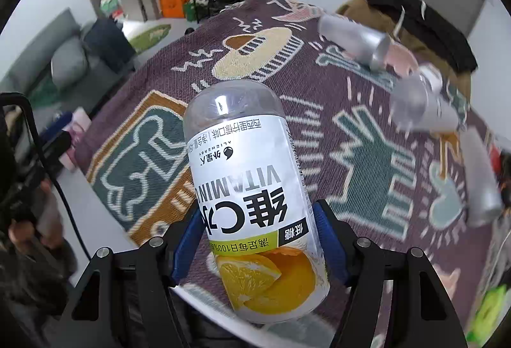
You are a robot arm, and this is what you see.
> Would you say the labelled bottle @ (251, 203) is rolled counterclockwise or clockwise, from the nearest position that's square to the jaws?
counterclockwise
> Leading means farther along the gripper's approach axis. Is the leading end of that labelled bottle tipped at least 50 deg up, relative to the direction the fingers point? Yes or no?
yes
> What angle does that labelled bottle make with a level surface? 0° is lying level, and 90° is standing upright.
14 deg
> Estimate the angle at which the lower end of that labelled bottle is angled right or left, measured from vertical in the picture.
right by 15 deg
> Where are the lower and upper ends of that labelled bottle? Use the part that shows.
(285, 320) and (222, 82)
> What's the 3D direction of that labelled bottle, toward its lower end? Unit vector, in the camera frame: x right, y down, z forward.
(0.25, 0.96, -0.11)
